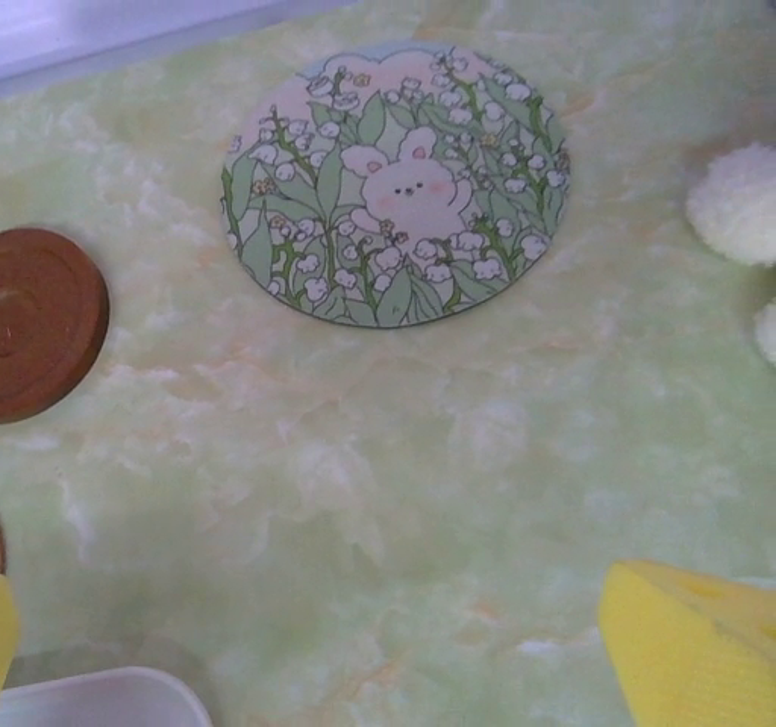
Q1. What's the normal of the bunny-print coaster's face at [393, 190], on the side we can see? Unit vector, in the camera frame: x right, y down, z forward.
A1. (-0.01, -0.35, -0.94)

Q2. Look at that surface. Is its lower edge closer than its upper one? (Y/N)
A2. Y

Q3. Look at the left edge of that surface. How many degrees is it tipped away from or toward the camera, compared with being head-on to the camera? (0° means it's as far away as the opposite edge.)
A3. Away by 1 deg

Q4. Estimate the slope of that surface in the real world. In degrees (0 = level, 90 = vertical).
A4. 1 deg

